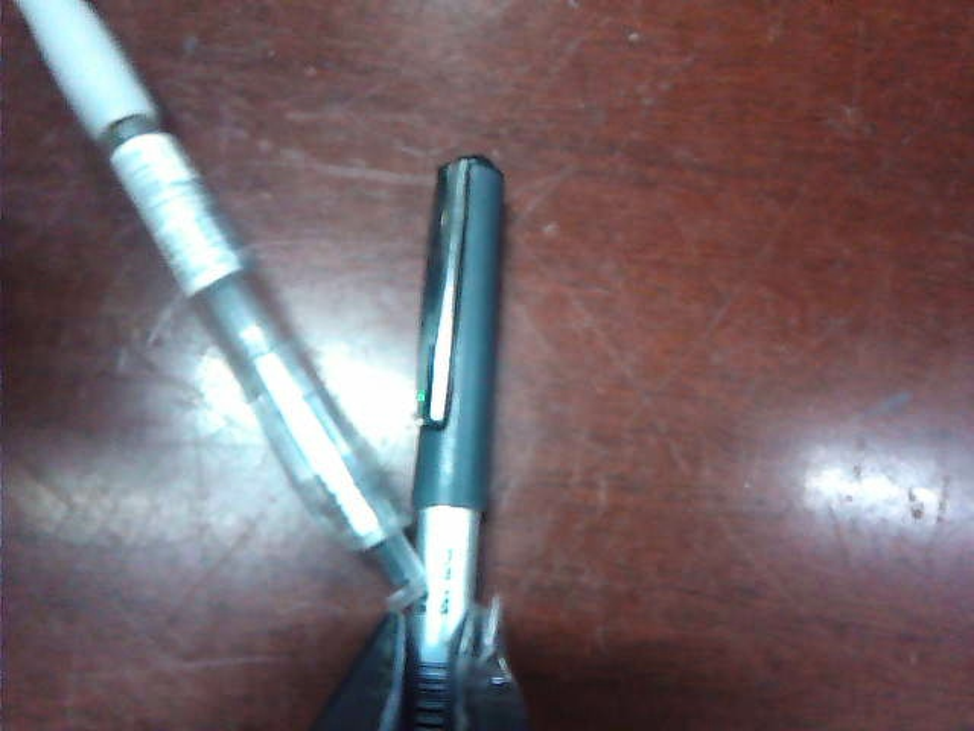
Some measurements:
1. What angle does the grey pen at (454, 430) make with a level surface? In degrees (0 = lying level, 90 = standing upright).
2 deg.
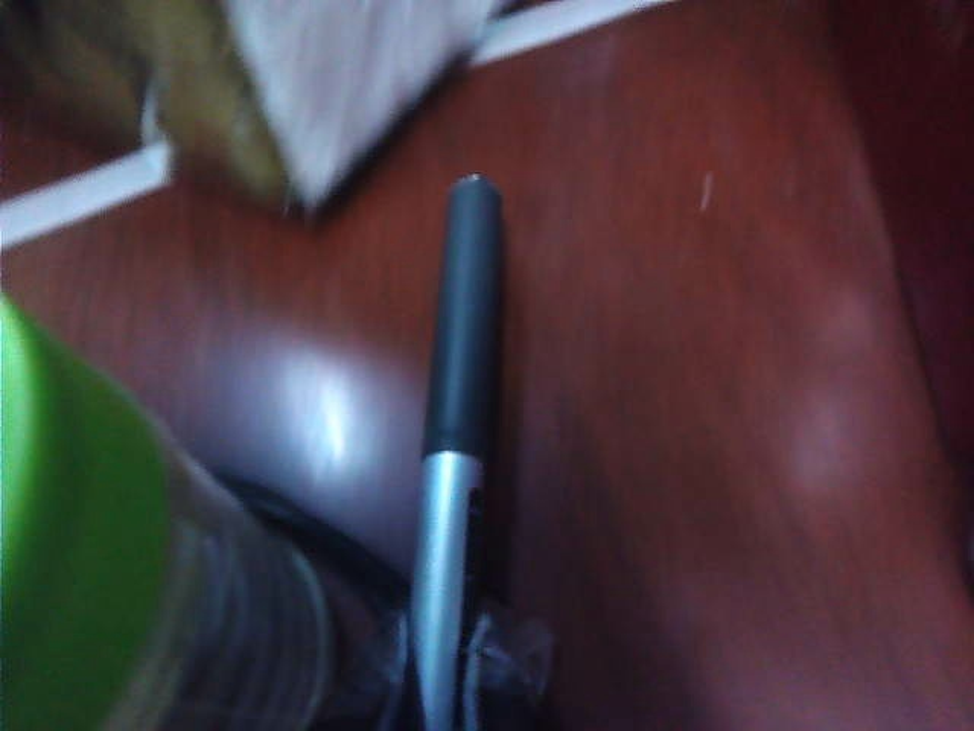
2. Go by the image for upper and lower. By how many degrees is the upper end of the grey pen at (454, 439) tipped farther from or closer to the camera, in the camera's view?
27 deg farther.
